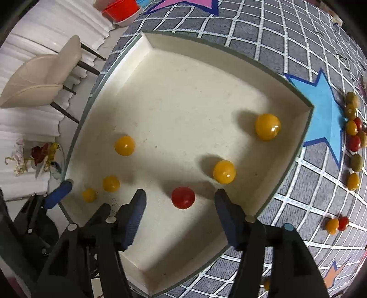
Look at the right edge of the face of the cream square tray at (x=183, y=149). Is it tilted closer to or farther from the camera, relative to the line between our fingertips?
closer to the camera
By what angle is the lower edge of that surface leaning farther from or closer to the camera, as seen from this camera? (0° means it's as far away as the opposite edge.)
4° closer to the camera
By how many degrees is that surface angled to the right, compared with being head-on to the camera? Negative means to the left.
-14
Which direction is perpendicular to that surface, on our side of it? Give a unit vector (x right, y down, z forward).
(-0.25, -0.07, -0.97)
